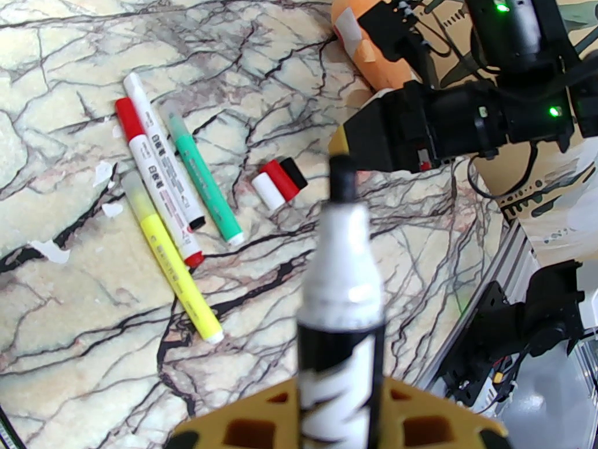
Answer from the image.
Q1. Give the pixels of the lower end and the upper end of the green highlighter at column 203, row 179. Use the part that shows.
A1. column 239, row 245 and column 169, row 112

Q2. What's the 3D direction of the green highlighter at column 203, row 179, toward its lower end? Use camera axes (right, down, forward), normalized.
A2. [0.51, 0.86, -0.06]

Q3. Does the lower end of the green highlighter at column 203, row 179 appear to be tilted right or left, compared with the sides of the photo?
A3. right

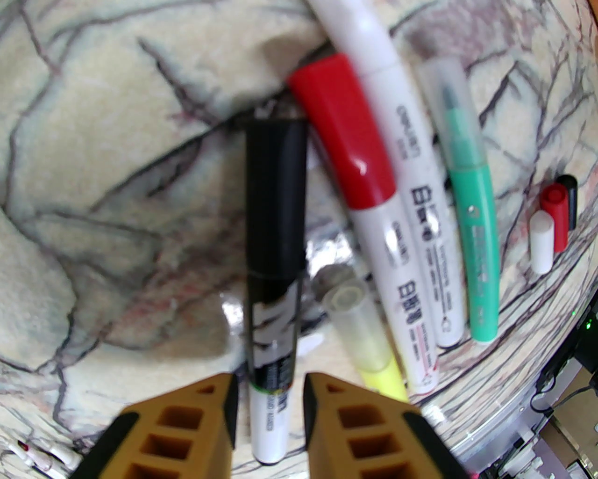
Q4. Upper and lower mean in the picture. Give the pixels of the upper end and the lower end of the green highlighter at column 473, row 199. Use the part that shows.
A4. column 434, row 59 and column 482, row 344

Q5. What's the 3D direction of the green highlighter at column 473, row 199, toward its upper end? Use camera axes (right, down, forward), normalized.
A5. [-0.41, -0.81, -0.43]

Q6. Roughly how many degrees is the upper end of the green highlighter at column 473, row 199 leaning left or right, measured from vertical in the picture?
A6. 10 degrees left

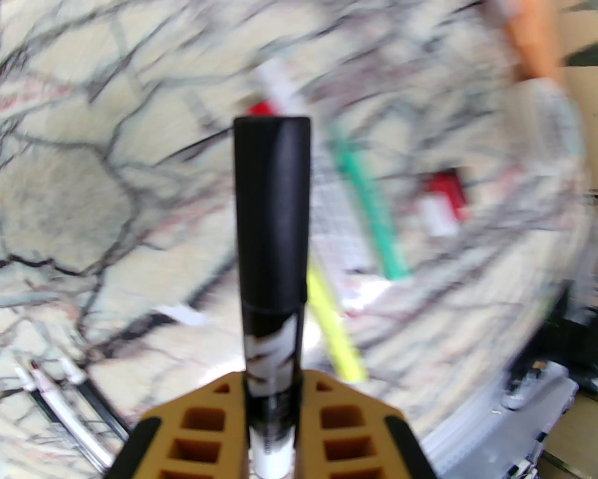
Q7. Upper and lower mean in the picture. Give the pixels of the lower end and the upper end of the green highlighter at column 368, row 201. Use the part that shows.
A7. column 400, row 281 and column 331, row 124

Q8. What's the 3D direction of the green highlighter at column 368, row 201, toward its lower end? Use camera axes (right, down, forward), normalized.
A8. [0.44, 0.87, 0.22]

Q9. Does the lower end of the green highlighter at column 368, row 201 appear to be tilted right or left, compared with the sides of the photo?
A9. right

